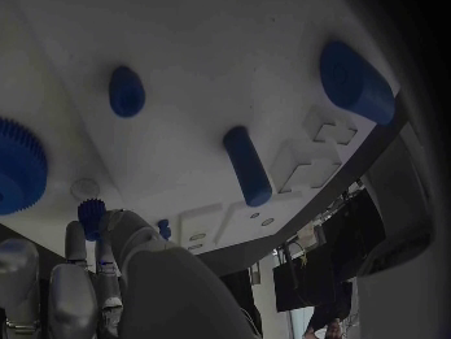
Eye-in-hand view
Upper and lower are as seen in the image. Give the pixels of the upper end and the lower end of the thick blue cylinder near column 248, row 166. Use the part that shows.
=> column 231, row 128 and column 262, row 204
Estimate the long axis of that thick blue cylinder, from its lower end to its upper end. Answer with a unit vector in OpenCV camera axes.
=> [-0.36, -0.80, 0.48]
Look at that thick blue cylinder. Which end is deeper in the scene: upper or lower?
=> Upper.
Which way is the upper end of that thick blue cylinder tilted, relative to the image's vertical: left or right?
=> Left.
